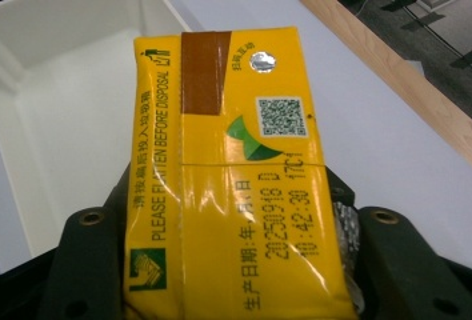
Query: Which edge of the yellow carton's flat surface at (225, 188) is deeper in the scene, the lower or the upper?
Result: the upper edge
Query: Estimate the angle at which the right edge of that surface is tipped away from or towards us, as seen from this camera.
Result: 0°
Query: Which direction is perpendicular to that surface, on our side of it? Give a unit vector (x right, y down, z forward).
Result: (0.04, -0.33, -0.94)
